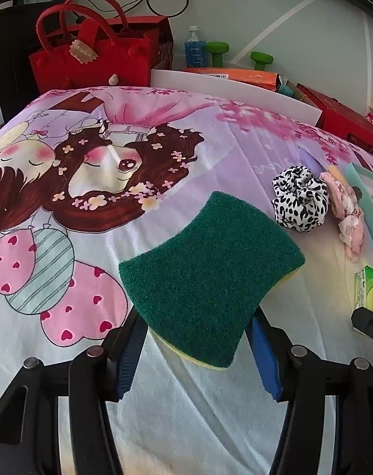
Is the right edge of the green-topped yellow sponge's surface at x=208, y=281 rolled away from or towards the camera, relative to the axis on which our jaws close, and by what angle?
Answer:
Away by 4°
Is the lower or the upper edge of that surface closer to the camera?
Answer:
Lower
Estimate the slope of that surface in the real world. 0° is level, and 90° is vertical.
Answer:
4°
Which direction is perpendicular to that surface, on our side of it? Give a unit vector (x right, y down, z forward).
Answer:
(0.05, -0.56, -0.82)
